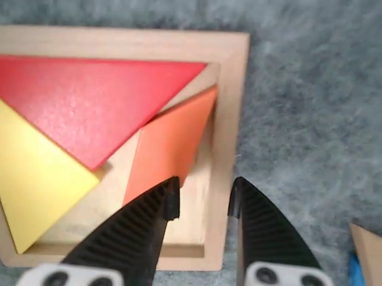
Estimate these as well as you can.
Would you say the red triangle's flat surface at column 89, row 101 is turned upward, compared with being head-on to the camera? No
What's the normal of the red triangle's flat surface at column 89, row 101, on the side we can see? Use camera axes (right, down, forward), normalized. [-0.02, 0.43, -0.90]
